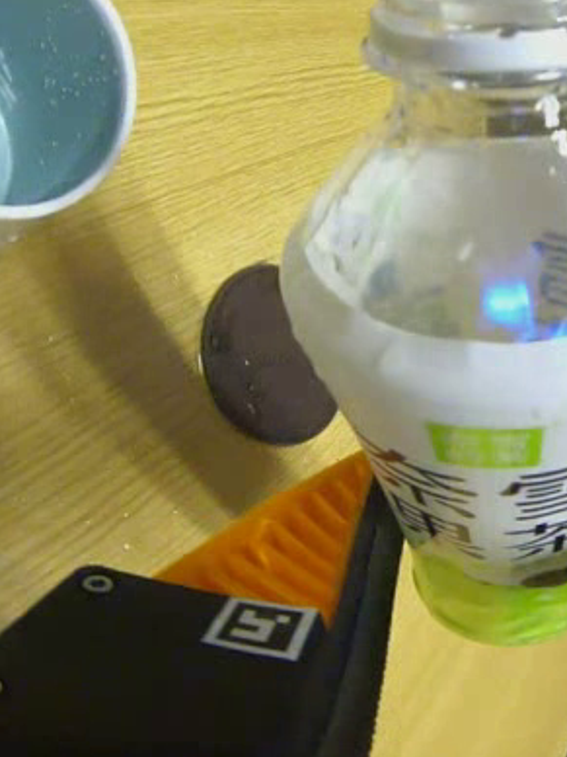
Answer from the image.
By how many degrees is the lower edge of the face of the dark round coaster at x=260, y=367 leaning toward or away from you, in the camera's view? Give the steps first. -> Normal (right, down, forward): x=0.73, y=-0.07, z=-0.68
Result: 6° toward
